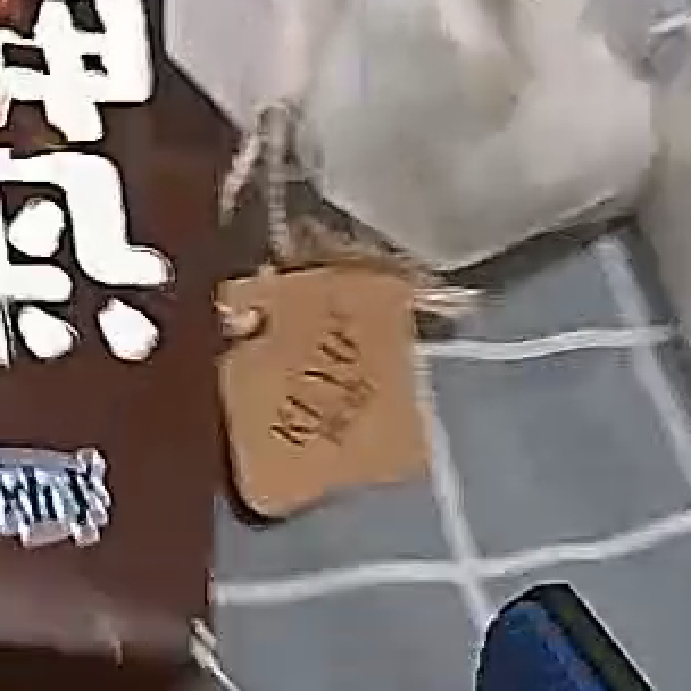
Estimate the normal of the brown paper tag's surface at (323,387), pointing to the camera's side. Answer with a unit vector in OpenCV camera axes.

x=0.53, y=0.04, z=-0.85

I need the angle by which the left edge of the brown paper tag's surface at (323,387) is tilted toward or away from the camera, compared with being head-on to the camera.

31° toward

